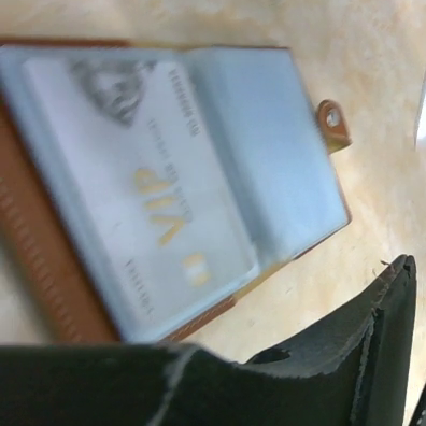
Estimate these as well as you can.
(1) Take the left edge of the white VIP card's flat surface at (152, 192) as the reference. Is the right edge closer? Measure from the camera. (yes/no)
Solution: no
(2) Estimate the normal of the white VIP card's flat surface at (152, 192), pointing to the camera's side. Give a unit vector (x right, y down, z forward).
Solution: (0.67, -0.17, -0.73)
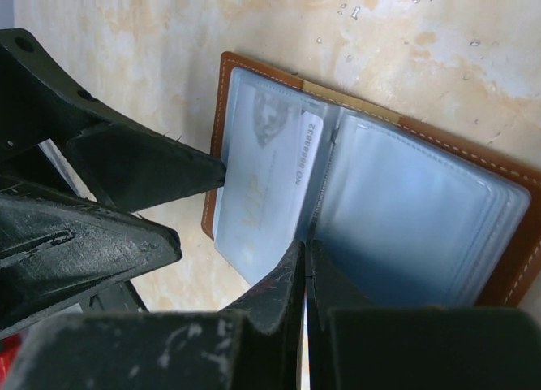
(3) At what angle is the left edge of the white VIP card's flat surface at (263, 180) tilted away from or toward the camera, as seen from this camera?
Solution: away by 51°
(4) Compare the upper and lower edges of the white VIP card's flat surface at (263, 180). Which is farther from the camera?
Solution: lower
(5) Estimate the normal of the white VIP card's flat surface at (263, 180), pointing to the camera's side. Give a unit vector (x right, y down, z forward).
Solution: (-0.76, 0.12, -0.64)
